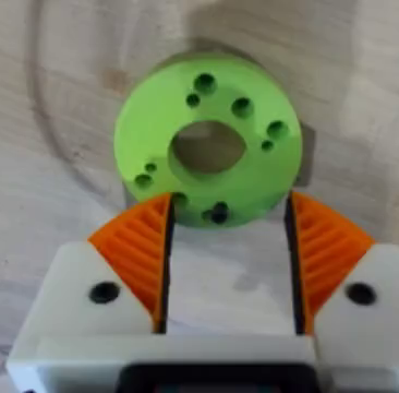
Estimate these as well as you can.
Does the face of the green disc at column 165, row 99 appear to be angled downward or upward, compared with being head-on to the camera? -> downward
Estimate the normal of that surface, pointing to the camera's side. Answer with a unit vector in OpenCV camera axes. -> x=-0.05, y=0.53, z=-0.84
